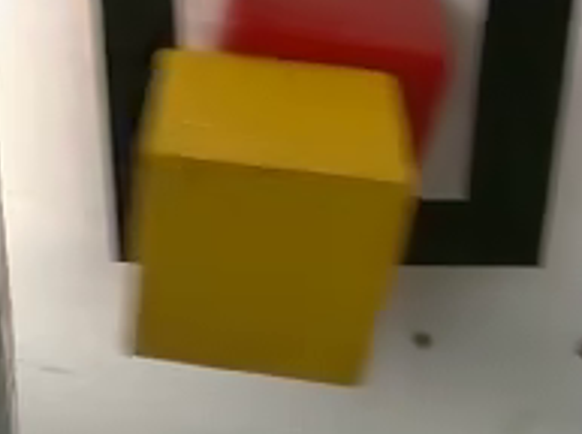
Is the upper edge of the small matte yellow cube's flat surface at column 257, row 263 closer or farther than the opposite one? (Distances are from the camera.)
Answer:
Closer.
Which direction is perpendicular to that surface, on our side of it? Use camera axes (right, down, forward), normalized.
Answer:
(0.01, 0.53, -0.85)
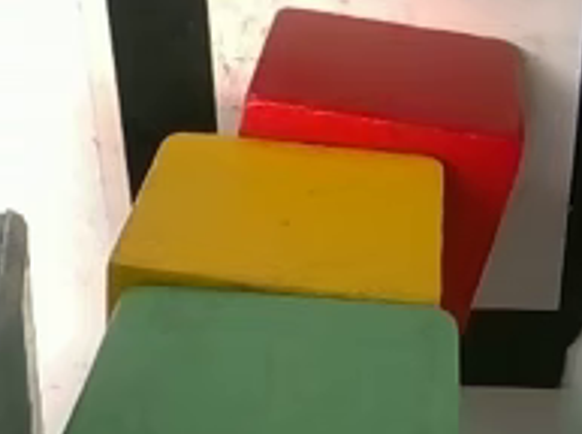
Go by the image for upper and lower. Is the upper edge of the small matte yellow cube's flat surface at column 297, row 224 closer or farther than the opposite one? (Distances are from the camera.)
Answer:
Farther.
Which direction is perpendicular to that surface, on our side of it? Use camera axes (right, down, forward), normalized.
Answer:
(0.07, -0.87, -0.50)
